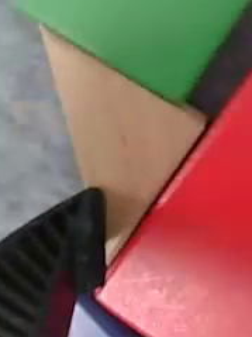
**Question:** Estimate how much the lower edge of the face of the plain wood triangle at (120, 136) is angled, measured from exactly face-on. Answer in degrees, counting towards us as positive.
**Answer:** -22

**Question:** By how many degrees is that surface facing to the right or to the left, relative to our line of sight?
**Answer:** 17 degrees left

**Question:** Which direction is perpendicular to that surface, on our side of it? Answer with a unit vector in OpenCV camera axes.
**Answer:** [-0.26, 0.40, -0.88]

